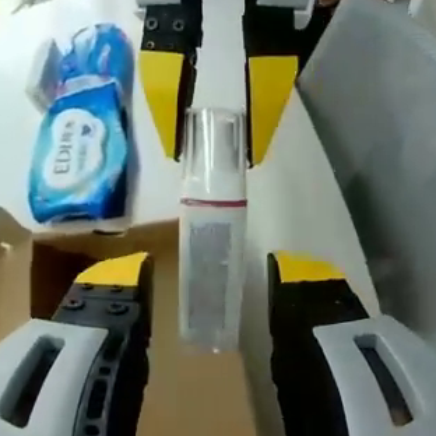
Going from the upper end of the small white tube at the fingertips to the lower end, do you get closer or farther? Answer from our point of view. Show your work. Ends: lower (213, 350); upper (212, 109)
Axis, upper to lower (right, down, forward): [0.01, 0.99, 0.13]
Result: farther
